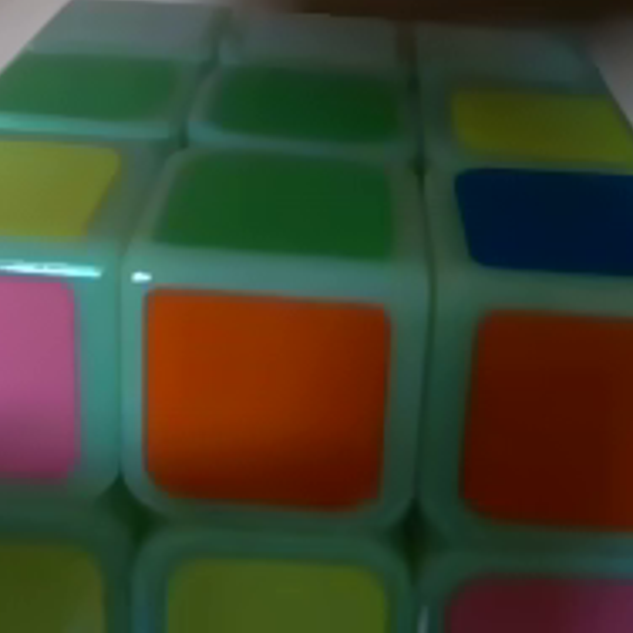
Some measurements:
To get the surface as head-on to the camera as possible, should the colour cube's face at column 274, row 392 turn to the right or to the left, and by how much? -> Turn it 6 degrees to the right
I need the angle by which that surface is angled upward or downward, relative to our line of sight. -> 34 degrees downward
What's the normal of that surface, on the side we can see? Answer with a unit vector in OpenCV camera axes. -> [-0.05, 0.51, -0.86]
